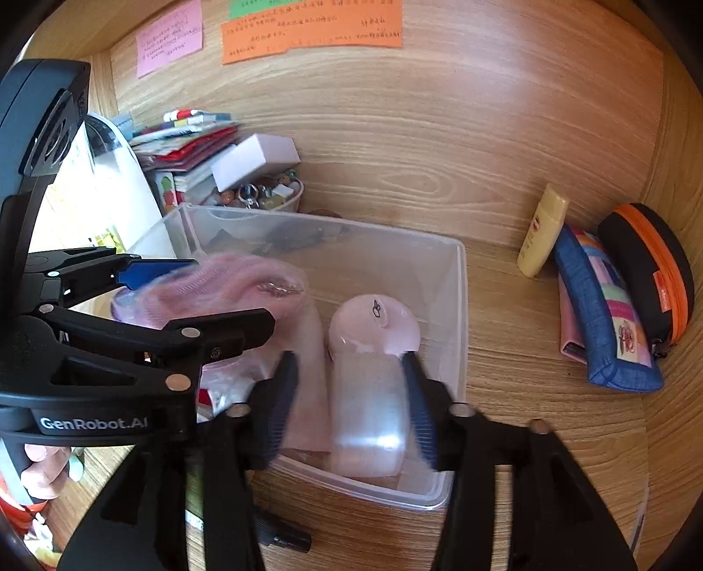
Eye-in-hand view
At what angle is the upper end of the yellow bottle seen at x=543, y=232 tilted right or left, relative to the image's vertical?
Right by 24°.
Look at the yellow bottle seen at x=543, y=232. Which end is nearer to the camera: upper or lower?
Upper.
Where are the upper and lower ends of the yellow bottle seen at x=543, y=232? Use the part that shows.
x=560, y=188 and x=522, y=274
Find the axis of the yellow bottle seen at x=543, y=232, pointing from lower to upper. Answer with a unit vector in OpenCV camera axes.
(0.00, -0.70, -0.71)
